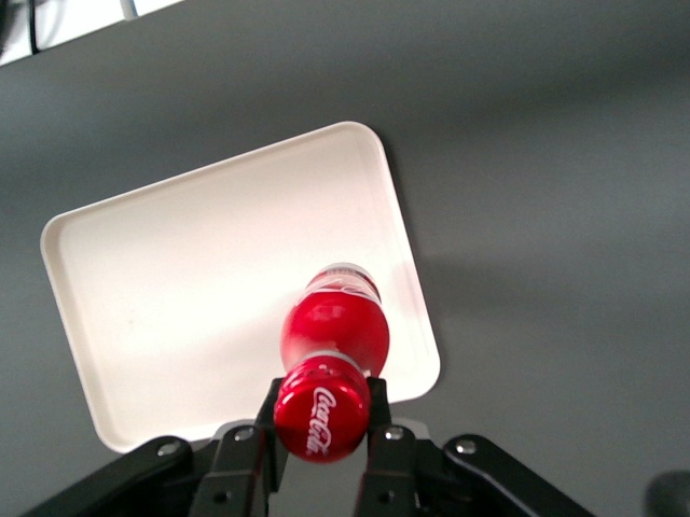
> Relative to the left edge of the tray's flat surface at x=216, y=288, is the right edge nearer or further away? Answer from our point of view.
nearer
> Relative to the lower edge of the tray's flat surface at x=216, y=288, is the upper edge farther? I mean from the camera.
no
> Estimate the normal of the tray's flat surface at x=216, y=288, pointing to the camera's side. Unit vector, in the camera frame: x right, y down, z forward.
[-0.15, 0.08, -0.99]
